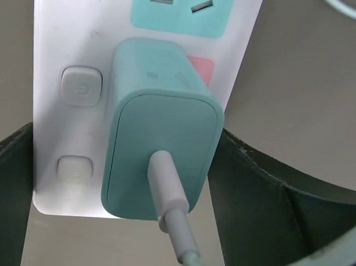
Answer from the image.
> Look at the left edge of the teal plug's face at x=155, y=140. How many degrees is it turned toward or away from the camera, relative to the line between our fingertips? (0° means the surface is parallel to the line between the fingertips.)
3 degrees toward.
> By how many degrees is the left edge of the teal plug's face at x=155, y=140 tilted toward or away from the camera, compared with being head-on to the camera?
9 degrees toward.
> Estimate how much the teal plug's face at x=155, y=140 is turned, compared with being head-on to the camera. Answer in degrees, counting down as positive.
35
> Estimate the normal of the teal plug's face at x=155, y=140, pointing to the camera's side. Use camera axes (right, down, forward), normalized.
[0.19, 0.55, -0.81]
